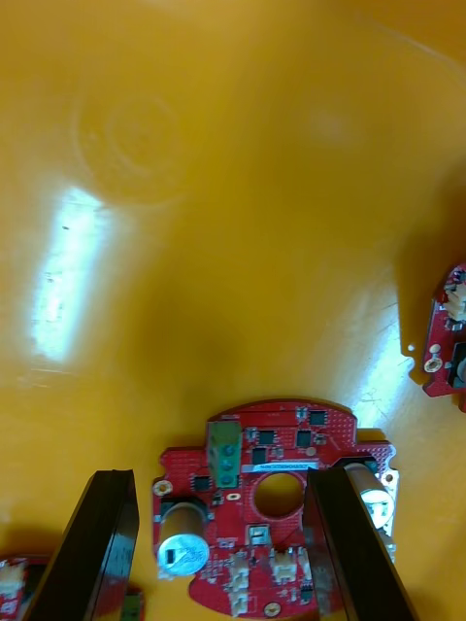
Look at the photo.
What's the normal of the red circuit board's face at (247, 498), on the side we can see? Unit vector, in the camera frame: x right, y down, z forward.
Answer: (0.11, 0.19, -0.98)
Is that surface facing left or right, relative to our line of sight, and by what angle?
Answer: Right by 10°.
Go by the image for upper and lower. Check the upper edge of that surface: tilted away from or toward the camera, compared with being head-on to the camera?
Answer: Toward the camera.
